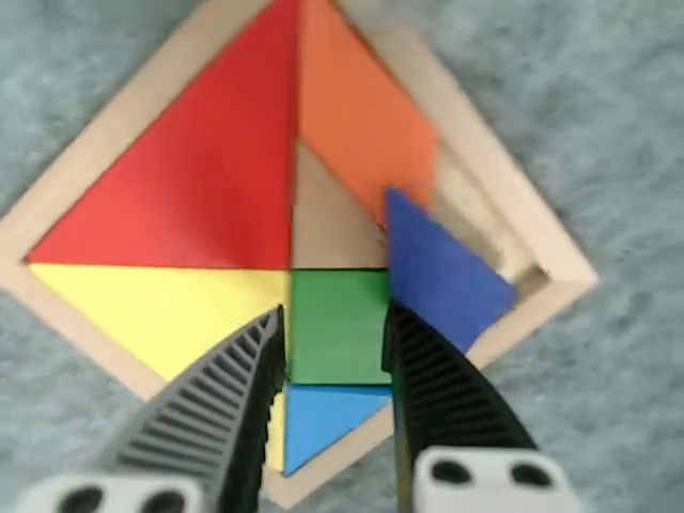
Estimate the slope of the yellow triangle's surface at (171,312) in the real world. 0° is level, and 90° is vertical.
2 degrees
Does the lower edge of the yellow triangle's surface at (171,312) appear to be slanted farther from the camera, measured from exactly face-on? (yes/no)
yes
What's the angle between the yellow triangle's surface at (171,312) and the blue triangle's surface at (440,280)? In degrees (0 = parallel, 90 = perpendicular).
2 degrees
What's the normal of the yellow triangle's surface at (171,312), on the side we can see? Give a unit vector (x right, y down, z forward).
(0.01, 0.44, -0.90)
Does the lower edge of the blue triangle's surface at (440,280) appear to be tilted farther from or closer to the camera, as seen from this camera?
farther
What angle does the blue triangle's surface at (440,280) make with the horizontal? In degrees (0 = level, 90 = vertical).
1 degree
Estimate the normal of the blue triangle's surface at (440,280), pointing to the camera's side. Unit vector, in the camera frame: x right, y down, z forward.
(0.00, 0.48, -0.88)
